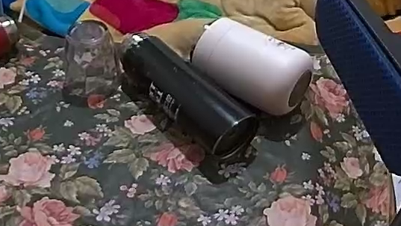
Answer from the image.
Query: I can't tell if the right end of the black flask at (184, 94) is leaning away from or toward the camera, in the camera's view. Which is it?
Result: toward
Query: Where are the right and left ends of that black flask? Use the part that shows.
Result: (246, 145) and (124, 40)
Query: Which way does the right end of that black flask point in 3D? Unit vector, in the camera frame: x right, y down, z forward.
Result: x=0.63, y=0.57, z=-0.53
